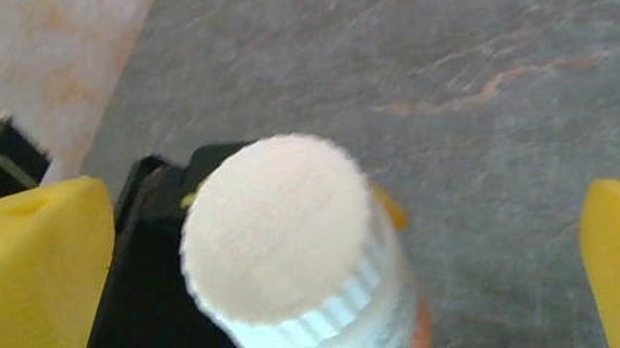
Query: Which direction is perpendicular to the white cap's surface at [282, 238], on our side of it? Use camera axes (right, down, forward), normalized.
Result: x=-0.26, y=-0.45, z=-0.85
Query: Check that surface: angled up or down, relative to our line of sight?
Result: up
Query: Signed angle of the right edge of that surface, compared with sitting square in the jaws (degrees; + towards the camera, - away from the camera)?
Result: 12
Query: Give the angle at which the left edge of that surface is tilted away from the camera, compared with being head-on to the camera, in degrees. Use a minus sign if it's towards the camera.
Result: 18
